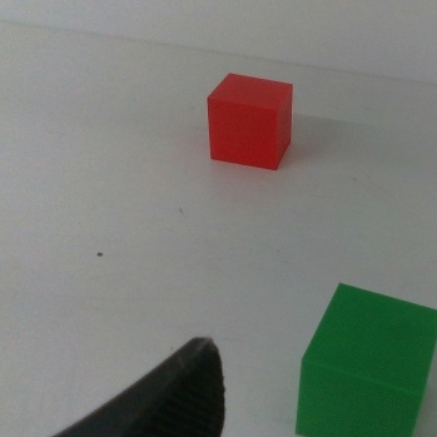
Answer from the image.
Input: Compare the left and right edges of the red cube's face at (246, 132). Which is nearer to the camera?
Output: The right edge.
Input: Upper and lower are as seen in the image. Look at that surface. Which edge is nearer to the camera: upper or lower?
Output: The upper edge.
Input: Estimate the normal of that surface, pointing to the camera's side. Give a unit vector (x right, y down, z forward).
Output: (-0.31, 0.60, -0.74)
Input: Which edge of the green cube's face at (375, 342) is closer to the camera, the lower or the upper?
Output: The lower edge.
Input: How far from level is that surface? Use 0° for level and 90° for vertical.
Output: 2 degrees.
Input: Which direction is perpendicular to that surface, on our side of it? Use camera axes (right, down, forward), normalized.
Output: (-0.04, -0.79, -0.61)
